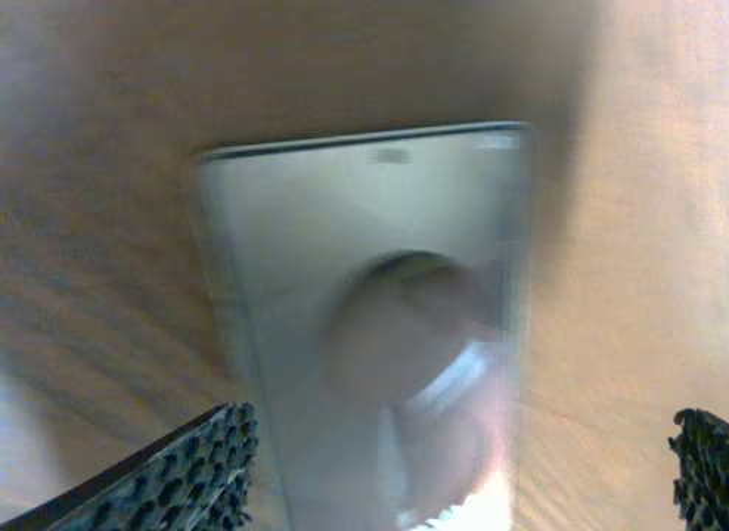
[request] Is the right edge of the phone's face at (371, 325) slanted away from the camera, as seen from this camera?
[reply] yes
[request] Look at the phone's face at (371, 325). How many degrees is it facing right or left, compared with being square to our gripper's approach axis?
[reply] right by 37°
